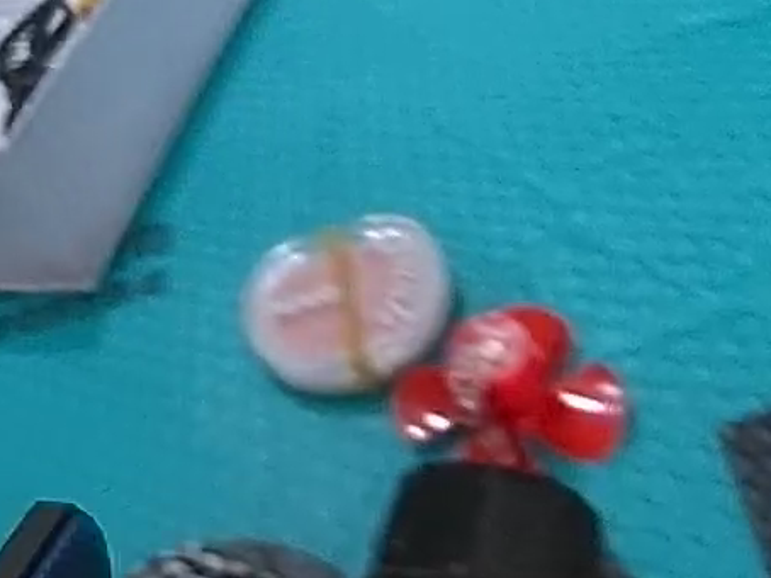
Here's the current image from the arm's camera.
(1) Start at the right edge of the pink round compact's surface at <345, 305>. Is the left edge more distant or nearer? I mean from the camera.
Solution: More distant.
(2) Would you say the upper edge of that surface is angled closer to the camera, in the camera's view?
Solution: No.
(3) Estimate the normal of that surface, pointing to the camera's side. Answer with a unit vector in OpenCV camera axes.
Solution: (-0.35, -0.58, -0.73)
